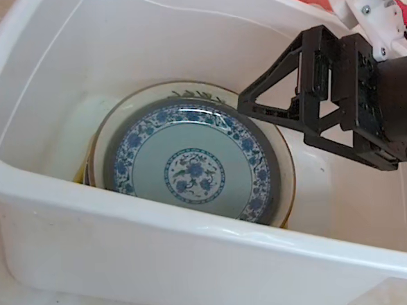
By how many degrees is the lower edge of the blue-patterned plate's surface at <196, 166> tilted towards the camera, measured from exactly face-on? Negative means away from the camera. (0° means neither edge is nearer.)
30

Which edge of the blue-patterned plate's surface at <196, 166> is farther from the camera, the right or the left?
right

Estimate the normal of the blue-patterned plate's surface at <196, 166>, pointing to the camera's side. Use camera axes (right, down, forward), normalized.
[0.23, -0.51, -0.83]

